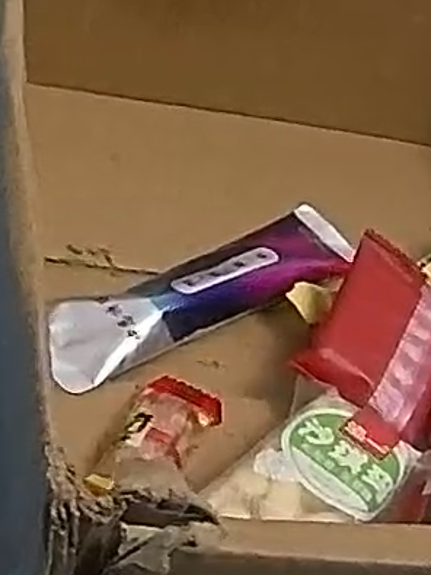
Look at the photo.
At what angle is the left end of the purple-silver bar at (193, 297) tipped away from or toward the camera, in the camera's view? Toward by 40°
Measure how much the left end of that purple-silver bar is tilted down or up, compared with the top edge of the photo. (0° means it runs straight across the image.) Down by 26°
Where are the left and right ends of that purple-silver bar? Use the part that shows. (44, 368) and (341, 226)
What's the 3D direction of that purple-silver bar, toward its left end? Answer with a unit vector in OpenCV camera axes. x=-0.69, y=0.33, z=-0.65
